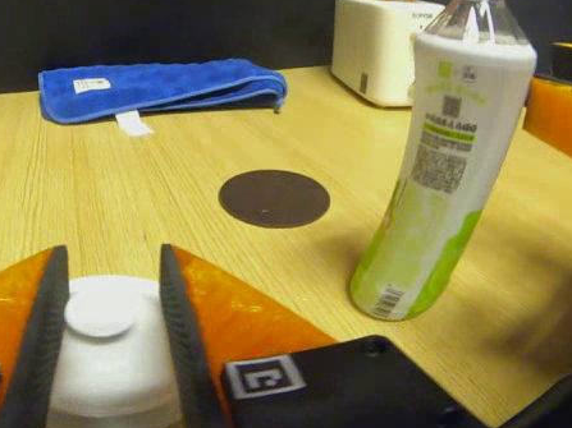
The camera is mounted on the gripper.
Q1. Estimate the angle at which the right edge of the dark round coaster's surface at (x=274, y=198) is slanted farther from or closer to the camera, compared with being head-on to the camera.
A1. 9° farther

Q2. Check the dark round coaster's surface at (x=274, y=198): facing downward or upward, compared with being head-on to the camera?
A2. up

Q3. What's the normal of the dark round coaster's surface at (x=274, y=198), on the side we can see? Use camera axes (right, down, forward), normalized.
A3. [0.12, -0.79, -0.61]

